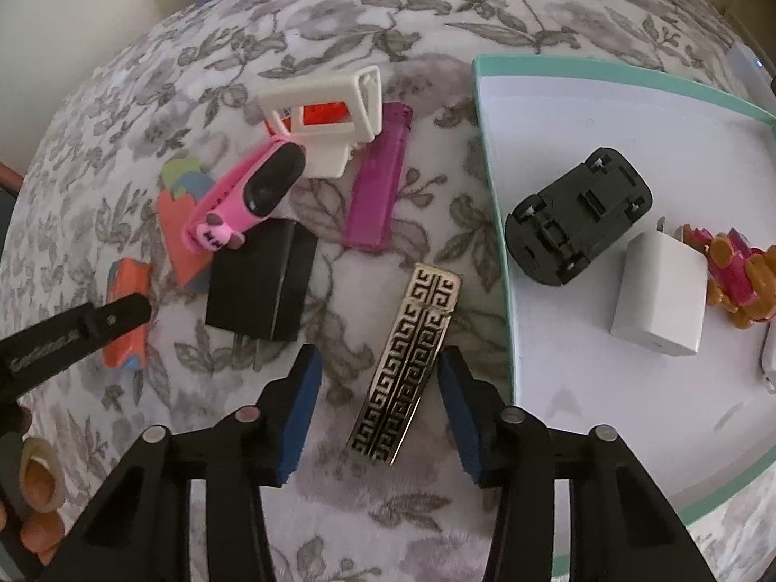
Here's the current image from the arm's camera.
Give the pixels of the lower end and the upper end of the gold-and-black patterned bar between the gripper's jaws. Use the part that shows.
(370, 459) and (437, 267)
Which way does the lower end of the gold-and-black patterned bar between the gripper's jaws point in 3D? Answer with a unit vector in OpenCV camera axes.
x=-0.32, y=0.93, z=-0.16
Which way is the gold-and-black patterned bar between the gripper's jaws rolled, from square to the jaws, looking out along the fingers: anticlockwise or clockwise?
Clockwise
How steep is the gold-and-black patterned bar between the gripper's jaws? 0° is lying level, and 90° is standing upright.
3°
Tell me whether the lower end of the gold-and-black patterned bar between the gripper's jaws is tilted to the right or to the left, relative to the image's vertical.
To the left
